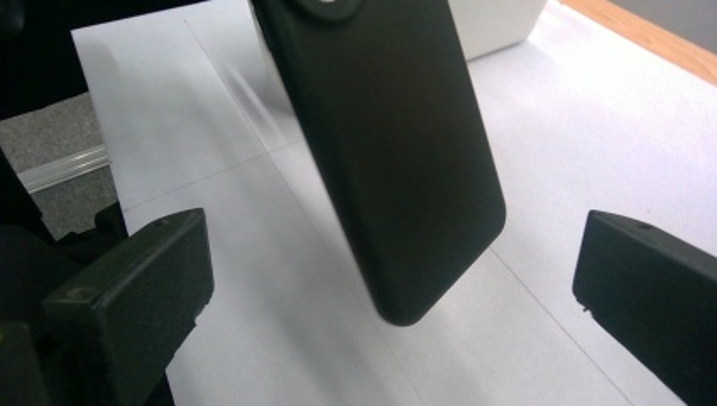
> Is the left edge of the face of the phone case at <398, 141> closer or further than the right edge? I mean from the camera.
Closer
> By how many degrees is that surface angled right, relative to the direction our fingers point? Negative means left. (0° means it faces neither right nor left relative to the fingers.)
37
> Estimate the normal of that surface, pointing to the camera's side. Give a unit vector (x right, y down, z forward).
x=0.59, y=0.04, z=-0.81
